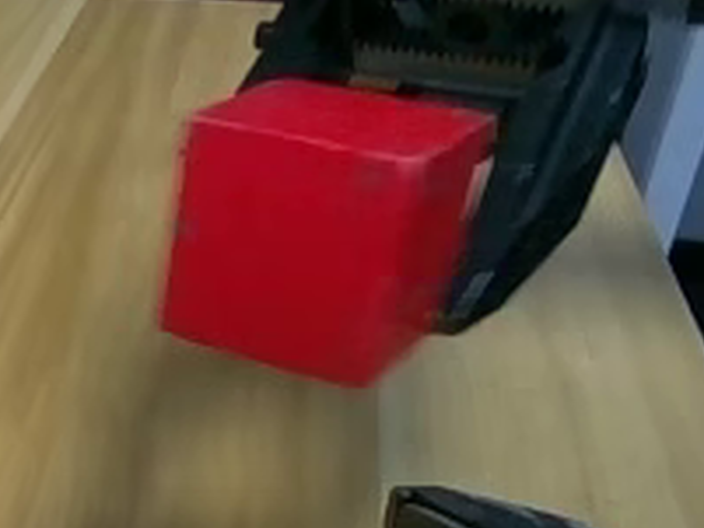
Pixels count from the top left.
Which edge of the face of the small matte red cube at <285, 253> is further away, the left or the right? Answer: left
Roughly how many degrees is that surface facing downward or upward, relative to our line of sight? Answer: 13° down
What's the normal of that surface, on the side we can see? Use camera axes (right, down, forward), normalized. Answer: x=-0.32, y=0.21, z=-0.92
